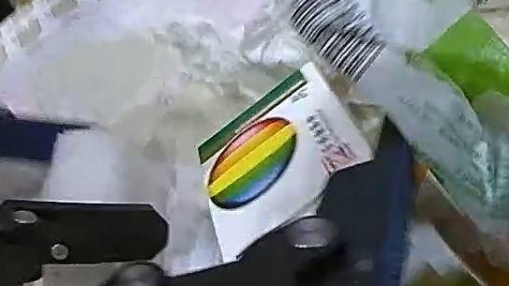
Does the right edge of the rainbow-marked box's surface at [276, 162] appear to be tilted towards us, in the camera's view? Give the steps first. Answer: Normal (right, down, forward): x=-0.54, y=-0.46, z=-0.71
Result: Yes.
